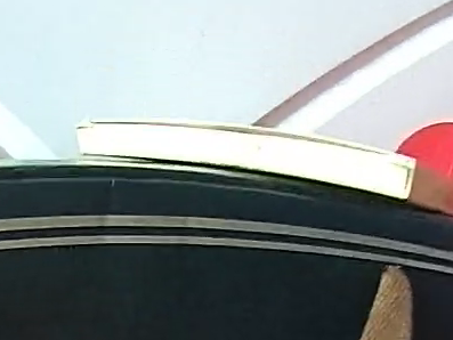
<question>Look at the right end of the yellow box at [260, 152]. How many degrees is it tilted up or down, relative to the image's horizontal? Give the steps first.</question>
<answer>Ends: right [442, 186]; left [76, 143]
Result: down by 7°</answer>
